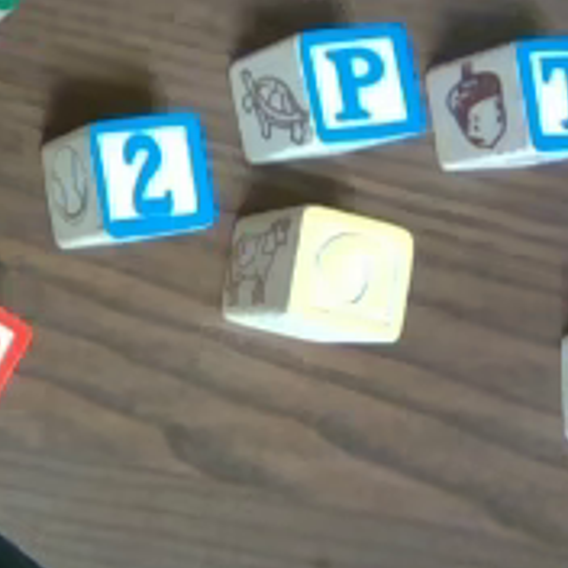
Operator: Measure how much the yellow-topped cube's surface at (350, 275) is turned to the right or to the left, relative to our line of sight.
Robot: Right by 36°
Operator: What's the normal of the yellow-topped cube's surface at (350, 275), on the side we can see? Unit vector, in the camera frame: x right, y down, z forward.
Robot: x=0.55, y=-0.03, z=-0.83
